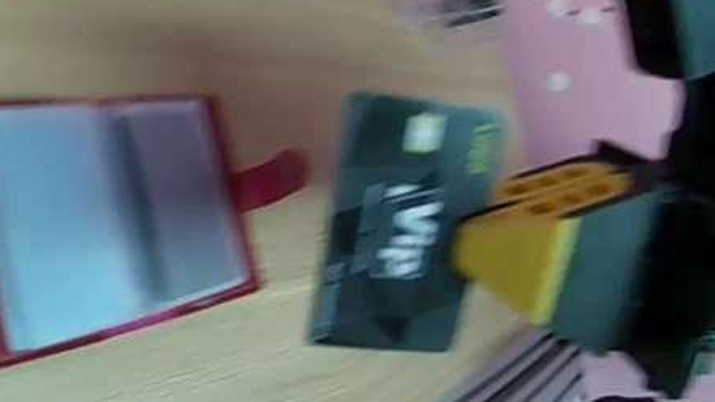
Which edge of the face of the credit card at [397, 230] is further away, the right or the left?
the right edge
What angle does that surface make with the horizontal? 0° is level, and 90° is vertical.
52 degrees
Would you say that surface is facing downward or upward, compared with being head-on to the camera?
downward
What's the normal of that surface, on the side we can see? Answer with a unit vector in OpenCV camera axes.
x=0.20, y=0.30, z=-0.93
